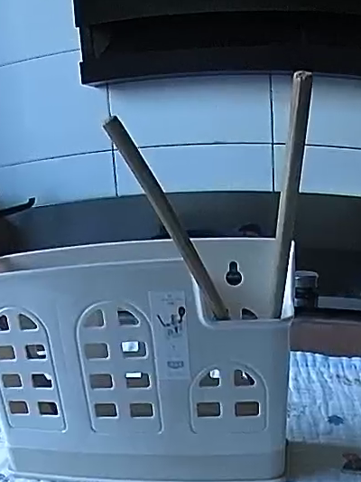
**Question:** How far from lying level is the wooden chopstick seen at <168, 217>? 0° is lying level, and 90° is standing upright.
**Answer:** 58°

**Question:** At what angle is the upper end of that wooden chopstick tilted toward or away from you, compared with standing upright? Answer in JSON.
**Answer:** {"direction": "toward", "degrees": 25}

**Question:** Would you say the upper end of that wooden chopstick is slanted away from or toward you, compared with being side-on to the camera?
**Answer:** toward

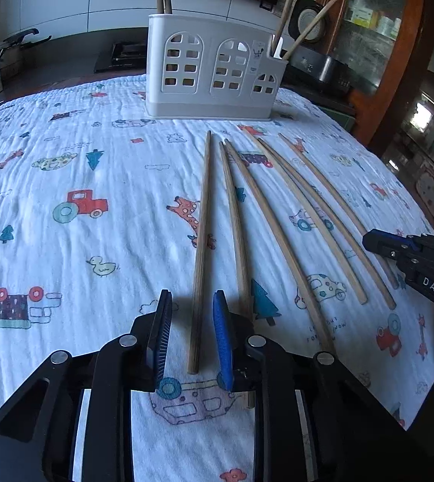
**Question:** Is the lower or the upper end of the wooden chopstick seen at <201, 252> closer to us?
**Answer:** the lower end

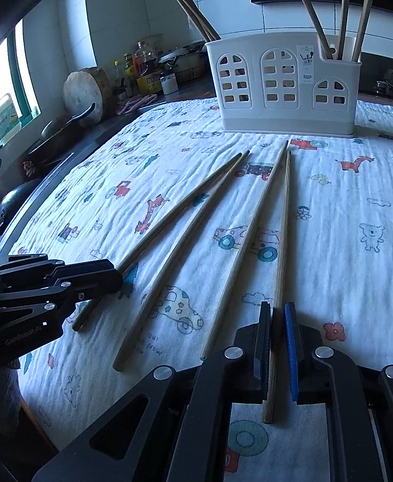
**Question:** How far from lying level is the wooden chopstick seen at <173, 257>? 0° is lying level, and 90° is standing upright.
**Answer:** 1°

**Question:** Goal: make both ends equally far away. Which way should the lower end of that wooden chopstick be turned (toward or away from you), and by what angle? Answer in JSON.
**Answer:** {"turn": "away", "degrees": 30}

